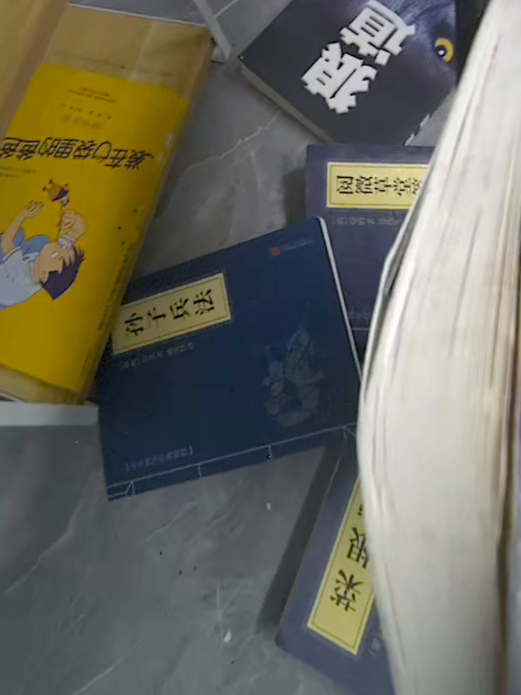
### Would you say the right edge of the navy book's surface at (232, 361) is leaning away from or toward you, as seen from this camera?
Toward

